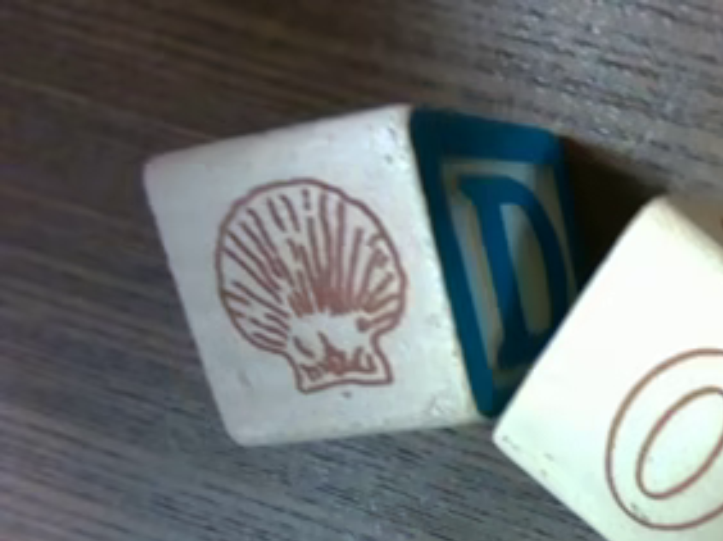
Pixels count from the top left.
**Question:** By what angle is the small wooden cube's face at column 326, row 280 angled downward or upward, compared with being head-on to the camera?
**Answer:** Down by 9 deg

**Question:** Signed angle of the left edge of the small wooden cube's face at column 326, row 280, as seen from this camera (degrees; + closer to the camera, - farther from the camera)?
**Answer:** -40

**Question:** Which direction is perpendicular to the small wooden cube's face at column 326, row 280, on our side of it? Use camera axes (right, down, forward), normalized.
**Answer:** x=-0.62, y=0.10, z=-0.78

